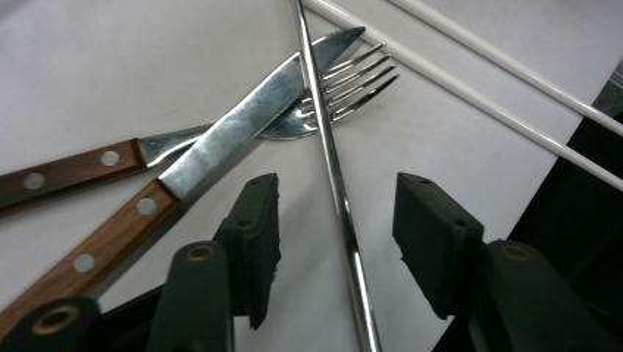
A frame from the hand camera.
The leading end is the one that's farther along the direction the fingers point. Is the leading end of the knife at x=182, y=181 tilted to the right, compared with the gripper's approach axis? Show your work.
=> Ends: right x=306, y=66; left x=8, y=342
Axis, left to right (right, down, forward): [0.66, -0.71, 0.25]
Fingers: [0.00, -0.30, 0.95]
Result: yes
